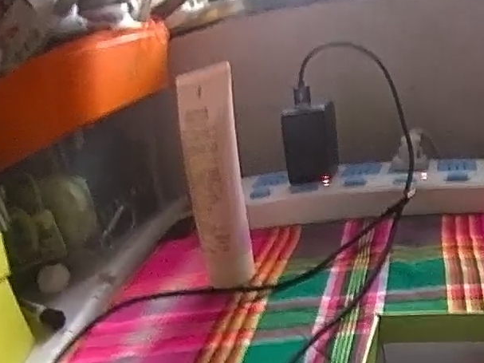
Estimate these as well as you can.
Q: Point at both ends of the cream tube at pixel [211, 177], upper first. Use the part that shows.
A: [200, 66] and [233, 289]
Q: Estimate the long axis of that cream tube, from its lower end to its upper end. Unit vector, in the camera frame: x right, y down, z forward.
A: [-0.19, -0.97, -0.17]
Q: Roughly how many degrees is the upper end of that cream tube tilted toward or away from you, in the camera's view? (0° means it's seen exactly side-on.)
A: 9 deg toward
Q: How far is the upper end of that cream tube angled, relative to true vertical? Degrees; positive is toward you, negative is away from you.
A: -5
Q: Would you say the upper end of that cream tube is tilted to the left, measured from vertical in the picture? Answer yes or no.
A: yes
